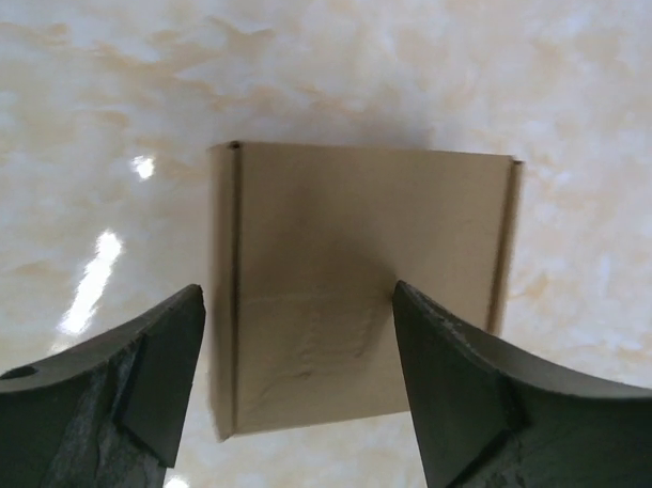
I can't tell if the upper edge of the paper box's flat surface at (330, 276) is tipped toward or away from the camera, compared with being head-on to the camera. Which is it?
toward
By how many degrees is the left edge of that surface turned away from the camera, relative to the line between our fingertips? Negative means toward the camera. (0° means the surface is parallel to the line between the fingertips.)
-16
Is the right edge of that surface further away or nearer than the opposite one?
further away
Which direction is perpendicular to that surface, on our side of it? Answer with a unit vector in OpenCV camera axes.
(0.32, 0.25, -0.92)
